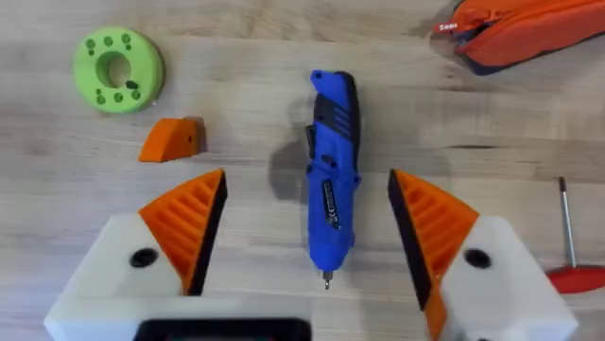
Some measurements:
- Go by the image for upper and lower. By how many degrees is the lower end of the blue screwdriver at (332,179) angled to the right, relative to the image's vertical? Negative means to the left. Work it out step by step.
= Ends: lower (326,289); upper (338,71)
Result: -3
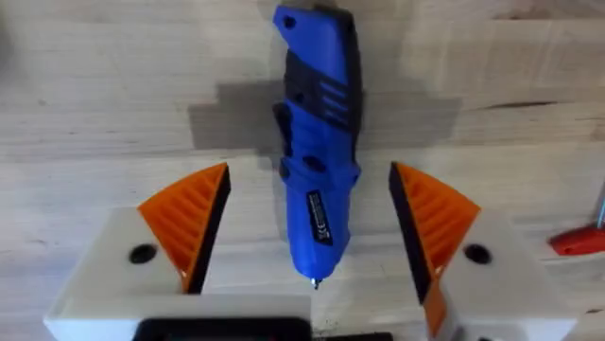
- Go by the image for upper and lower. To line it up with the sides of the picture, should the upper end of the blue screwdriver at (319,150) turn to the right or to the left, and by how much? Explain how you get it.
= Ends: upper (326,6); lower (313,289)
Result: turn it 2° left
